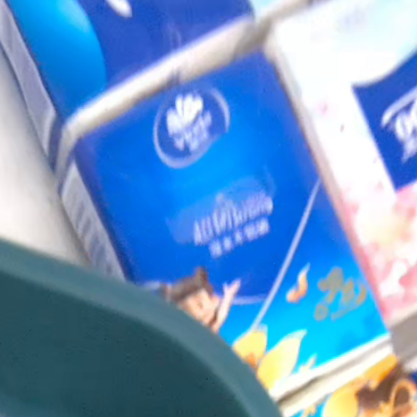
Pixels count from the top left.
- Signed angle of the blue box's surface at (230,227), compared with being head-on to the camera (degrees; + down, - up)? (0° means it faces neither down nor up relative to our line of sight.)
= -25
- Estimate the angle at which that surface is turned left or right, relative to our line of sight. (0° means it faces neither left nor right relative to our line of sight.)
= 25° right
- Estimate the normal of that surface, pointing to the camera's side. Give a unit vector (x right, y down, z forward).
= [0.35, -0.42, -0.84]
